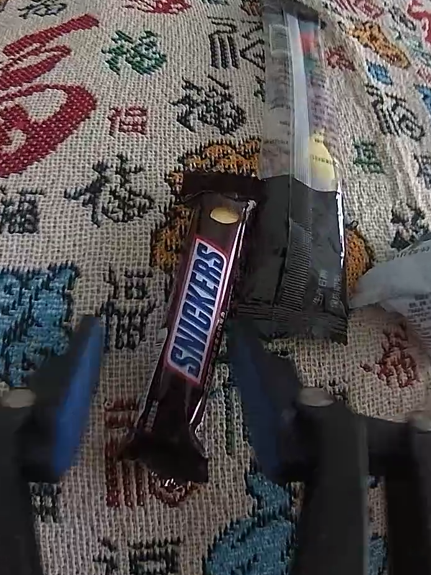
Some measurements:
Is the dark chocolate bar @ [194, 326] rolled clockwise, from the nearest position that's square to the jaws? Yes
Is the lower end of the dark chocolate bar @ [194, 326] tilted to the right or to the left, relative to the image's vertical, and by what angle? To the left by 15°
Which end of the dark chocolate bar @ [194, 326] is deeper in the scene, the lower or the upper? The upper end
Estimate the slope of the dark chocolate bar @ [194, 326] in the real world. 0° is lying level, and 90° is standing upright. 3°
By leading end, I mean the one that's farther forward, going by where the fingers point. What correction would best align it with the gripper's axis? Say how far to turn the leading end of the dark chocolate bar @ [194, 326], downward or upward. Turn it downward by 50°
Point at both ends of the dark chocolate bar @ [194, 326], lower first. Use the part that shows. [150, 475] and [232, 174]
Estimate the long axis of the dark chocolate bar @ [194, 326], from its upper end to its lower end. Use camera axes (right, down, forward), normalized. [-0.23, 0.93, -0.30]
